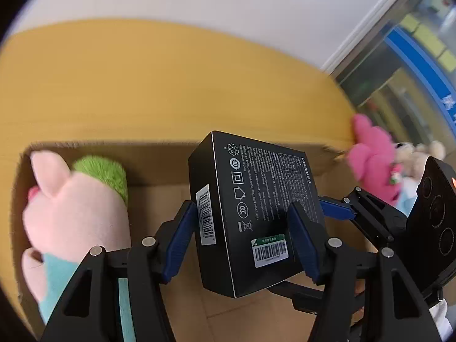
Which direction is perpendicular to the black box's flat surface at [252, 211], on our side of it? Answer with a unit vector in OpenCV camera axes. x=0.49, y=-0.32, z=-0.81
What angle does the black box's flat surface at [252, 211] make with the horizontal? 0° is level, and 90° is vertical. 9 degrees
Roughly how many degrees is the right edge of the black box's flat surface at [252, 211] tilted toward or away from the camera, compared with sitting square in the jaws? 32 degrees away
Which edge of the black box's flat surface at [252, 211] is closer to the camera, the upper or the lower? lower
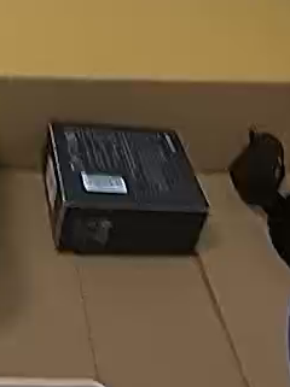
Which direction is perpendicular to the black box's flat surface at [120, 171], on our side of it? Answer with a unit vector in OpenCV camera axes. x=0.20, y=-0.78, z=-0.59
